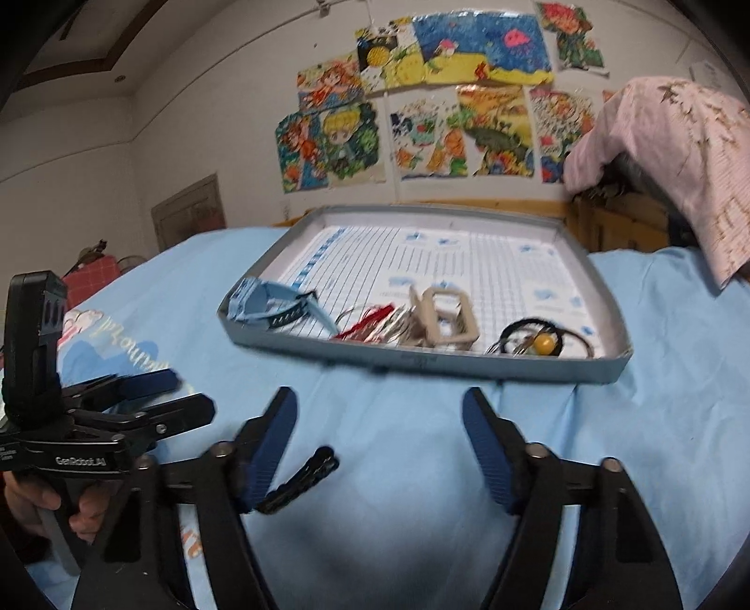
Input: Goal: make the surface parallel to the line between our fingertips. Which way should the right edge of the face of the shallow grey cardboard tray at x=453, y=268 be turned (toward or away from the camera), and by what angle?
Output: turn it away from the camera by 5°
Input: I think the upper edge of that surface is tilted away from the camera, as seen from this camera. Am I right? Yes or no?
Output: yes
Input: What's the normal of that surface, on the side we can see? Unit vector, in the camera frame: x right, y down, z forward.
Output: (-0.09, -0.78, -0.62)
